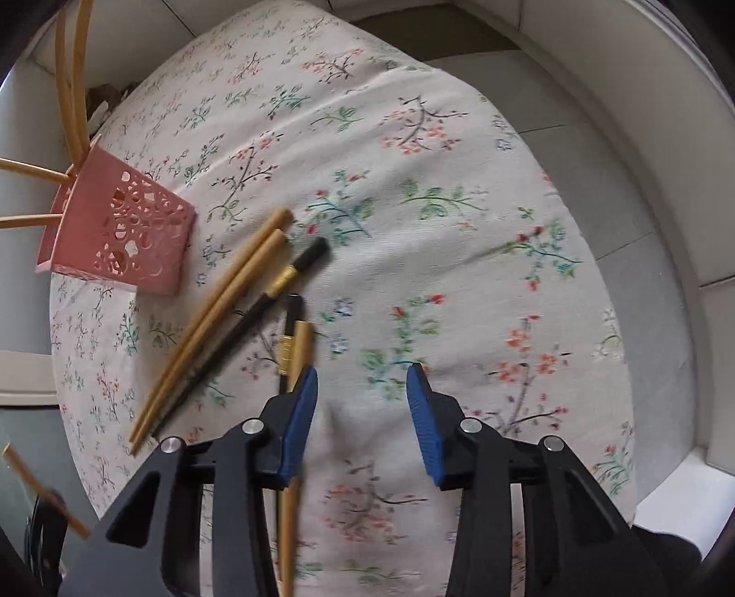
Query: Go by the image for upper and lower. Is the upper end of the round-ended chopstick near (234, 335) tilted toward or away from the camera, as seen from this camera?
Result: toward the camera
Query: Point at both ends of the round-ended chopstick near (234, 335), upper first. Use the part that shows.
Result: (326, 240) and (154, 436)
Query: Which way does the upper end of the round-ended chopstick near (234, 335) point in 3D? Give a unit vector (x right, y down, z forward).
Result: x=0.73, y=-0.68, z=-0.07
